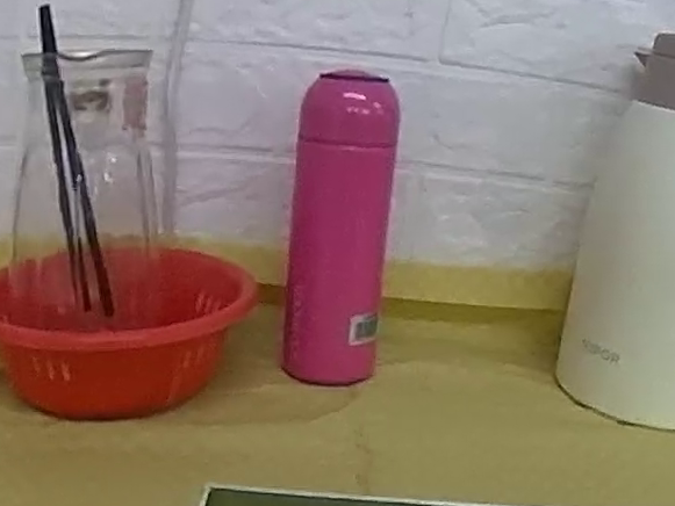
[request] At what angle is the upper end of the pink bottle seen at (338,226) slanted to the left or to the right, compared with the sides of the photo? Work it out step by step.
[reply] Ends: upper (354,70); lower (325,384)
Result: 5° to the right
